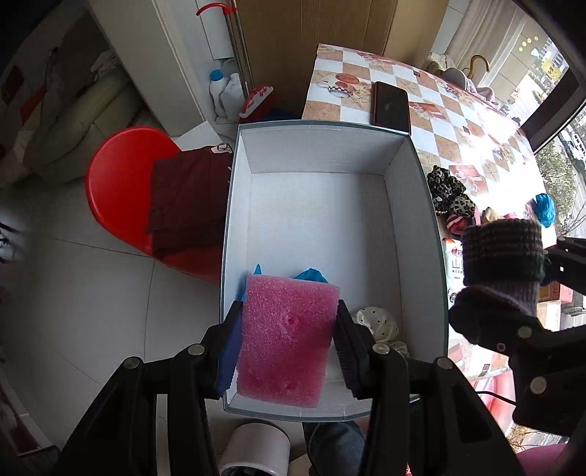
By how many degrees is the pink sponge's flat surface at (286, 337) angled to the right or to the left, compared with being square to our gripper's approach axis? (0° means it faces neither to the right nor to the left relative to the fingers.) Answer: left by 4 deg
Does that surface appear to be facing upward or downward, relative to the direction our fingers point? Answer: up
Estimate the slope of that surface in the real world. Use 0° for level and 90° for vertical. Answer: 7 deg
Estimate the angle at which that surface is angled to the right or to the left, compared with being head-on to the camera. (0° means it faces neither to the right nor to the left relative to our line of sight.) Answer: left by 3 deg
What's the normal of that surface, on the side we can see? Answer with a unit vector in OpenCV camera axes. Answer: [-0.03, -0.18, -0.98]
